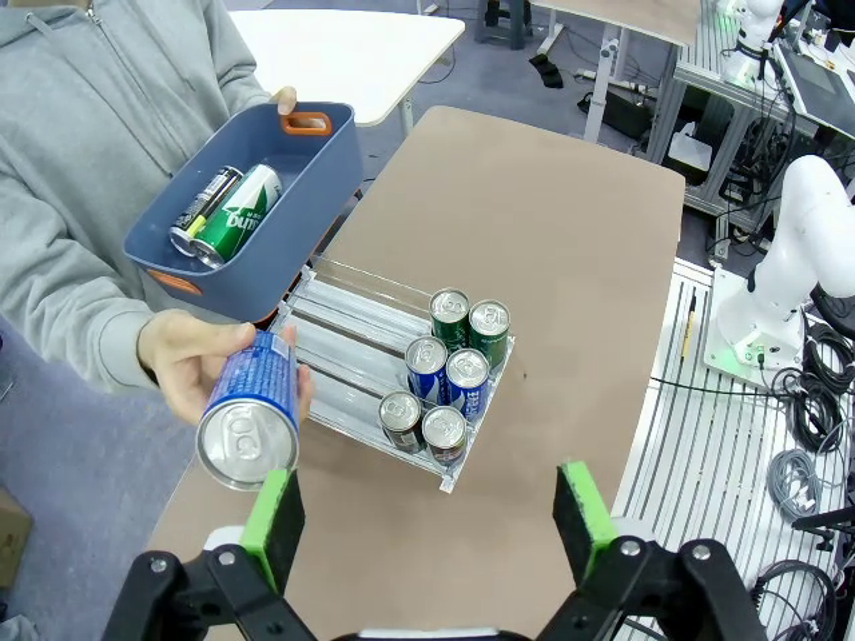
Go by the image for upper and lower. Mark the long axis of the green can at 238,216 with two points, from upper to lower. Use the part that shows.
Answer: 274,171 and 204,262
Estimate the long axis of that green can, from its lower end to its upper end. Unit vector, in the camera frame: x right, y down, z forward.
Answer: x=0.38, y=-0.81, z=0.45
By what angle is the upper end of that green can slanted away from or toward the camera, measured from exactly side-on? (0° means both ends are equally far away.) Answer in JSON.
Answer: {"direction": "away", "degrees": 26}
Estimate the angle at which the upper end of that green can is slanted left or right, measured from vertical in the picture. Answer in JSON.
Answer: {"direction": "right", "degrees": 38}
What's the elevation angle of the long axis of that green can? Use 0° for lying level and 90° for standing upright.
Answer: 1°
